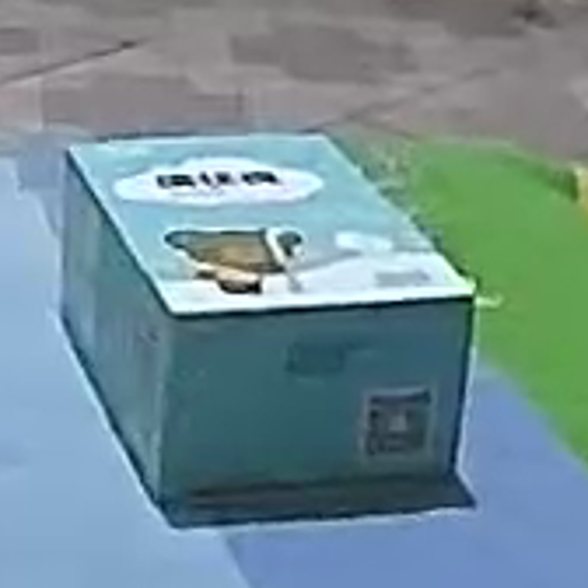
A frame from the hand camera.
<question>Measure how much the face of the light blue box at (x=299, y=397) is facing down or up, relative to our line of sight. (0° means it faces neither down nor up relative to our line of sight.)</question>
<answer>24 degrees down</answer>
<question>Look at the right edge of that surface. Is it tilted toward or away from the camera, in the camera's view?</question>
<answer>away from the camera</answer>
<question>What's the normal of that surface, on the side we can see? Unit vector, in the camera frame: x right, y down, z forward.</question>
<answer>x=0.31, y=0.34, z=-0.89</answer>
